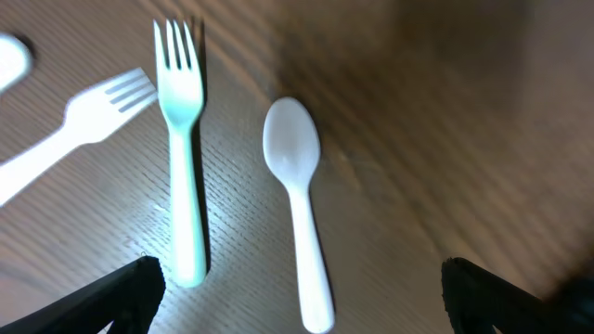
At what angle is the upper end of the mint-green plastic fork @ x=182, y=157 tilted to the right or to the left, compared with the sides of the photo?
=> 3 degrees left
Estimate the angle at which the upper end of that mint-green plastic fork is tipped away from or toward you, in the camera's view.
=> 9 degrees toward
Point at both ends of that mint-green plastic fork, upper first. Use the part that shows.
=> x=177, y=21 and x=189, y=287
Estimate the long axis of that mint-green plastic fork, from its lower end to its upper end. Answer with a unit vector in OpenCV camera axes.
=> (0.02, -0.98, -0.17)
